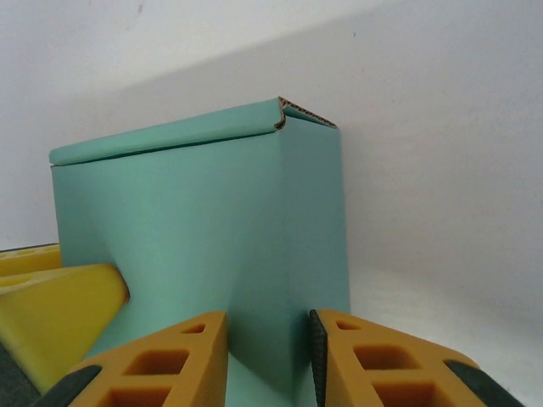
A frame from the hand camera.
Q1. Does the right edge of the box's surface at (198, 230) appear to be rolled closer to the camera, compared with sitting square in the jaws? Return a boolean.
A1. True

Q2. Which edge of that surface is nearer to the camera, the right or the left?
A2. Right

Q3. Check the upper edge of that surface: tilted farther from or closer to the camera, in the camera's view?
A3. Closer

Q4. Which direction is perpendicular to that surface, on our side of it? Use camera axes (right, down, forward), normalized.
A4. (-0.50, 0.09, -0.86)

